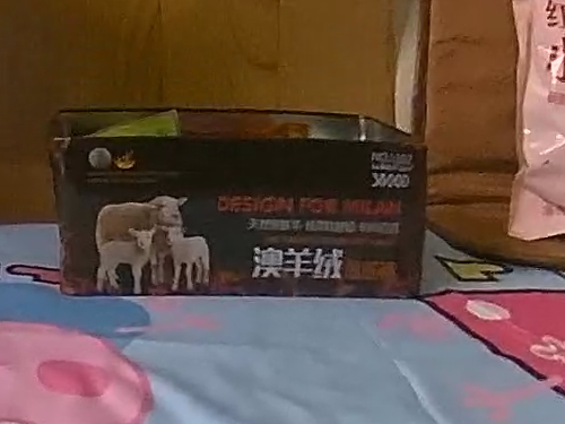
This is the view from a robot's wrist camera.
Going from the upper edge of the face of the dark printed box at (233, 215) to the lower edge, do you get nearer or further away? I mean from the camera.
Further away.
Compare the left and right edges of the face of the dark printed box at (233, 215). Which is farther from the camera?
Right.
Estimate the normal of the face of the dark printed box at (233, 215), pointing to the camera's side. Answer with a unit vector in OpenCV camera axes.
(0.20, 0.21, -0.96)
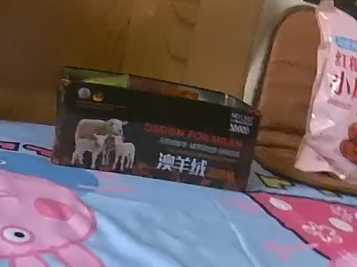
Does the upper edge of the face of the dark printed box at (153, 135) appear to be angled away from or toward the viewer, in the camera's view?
Toward.
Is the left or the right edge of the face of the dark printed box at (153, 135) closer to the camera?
Left.
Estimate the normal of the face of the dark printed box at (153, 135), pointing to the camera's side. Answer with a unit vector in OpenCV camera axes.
(0.20, 0.22, -0.95)
